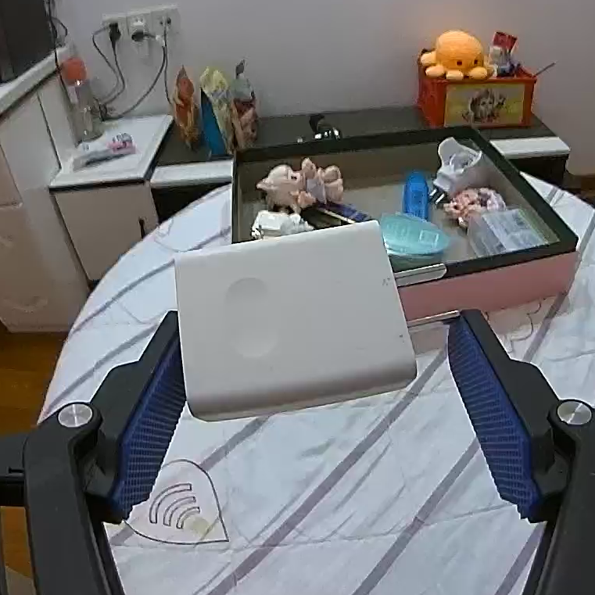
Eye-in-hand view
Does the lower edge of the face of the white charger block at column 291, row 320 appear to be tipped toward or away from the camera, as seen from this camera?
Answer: toward
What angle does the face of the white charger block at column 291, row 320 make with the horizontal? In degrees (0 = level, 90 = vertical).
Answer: 28 degrees
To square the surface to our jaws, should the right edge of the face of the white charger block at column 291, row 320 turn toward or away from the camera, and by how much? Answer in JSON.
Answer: {"turn": "none", "degrees": 0}
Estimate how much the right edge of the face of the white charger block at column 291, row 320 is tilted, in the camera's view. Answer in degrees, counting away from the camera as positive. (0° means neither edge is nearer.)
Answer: -2
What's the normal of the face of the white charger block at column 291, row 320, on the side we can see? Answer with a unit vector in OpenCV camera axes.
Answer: (-0.03, -0.32, -0.95)
